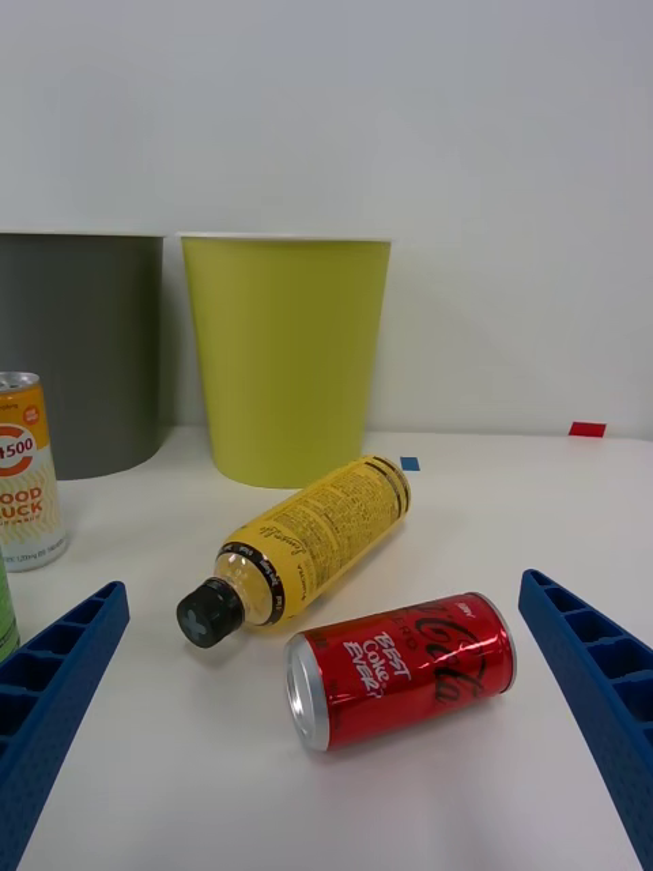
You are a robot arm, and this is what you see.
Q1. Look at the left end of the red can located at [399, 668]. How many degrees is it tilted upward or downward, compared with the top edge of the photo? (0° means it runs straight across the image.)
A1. 19° downward

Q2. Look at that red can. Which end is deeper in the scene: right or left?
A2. The right end

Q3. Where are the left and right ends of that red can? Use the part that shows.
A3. [290, 706] and [508, 630]

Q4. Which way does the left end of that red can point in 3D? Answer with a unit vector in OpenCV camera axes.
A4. x=-0.92, y=0.15, z=-0.37

